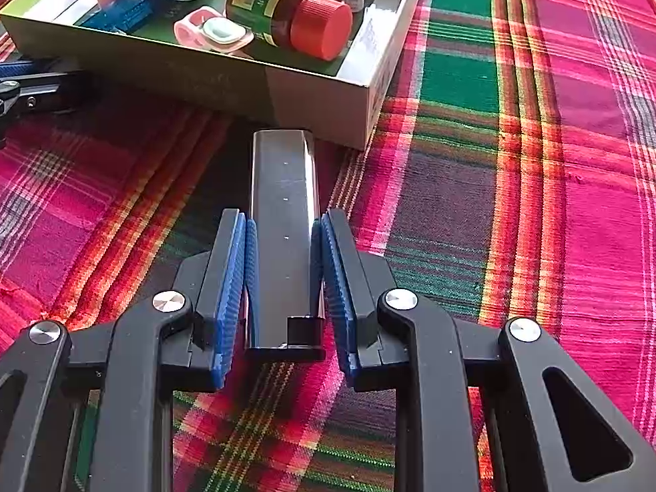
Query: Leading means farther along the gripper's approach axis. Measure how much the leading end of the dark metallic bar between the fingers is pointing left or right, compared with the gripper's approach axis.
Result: 2 degrees right
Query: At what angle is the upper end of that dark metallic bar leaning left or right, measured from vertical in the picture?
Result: 1 degree right
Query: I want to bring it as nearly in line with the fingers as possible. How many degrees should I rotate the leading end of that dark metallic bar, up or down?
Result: Turn it 33 degrees down
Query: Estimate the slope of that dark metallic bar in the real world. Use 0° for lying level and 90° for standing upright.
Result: 1 degree
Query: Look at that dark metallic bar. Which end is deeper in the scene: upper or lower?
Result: Upper
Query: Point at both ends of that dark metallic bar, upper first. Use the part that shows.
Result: x=286, y=129 and x=282, y=361
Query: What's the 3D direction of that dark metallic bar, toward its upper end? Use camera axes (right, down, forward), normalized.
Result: x=-0.04, y=-0.91, z=0.42
